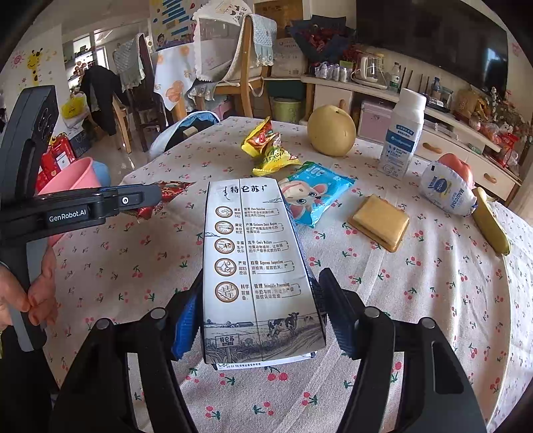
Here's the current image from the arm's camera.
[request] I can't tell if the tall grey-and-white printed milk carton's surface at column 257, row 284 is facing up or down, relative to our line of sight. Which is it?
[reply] up
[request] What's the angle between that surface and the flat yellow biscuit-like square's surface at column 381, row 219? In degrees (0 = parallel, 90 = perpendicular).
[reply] 5 degrees
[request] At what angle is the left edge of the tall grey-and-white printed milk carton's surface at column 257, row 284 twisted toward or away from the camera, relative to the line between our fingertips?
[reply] toward the camera by 2 degrees
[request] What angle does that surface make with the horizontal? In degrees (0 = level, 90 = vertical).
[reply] 6 degrees
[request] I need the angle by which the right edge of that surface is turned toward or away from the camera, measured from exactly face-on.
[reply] 0 degrees
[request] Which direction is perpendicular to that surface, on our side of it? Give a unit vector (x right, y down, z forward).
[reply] (0.04, -0.68, -0.73)
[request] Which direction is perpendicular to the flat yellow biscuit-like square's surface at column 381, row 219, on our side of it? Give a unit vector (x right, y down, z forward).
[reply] (-0.04, -0.67, -0.74)
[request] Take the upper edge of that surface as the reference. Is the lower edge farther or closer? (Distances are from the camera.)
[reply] closer
